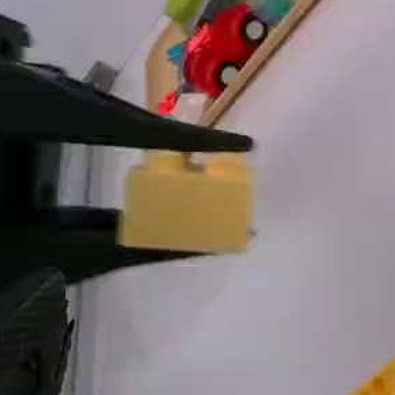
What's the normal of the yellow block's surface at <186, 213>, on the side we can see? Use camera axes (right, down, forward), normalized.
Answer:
(0.00, 0.16, -0.99)
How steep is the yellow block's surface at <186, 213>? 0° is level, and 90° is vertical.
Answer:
66 degrees
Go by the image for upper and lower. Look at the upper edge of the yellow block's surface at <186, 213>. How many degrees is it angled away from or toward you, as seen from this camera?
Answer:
11 degrees toward me
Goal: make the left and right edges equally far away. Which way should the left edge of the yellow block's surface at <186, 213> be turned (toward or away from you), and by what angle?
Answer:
turn it 1 degree toward me
